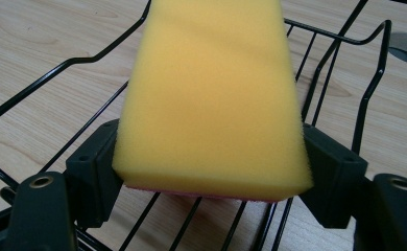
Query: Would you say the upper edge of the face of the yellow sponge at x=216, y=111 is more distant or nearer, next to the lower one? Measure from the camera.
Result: more distant
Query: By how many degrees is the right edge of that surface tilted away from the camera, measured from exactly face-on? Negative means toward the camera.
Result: 9
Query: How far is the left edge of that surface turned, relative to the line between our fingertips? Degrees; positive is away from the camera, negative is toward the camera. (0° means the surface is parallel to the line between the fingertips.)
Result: 0
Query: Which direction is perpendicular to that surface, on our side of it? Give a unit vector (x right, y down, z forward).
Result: x=0.09, y=-0.41, z=-0.91
